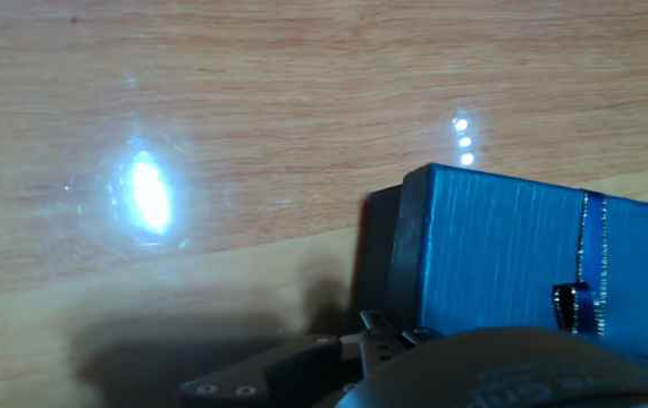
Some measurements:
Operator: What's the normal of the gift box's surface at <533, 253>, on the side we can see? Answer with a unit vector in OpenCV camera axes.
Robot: (0.26, -0.13, -0.96)
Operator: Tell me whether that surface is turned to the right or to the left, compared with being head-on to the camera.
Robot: to the right
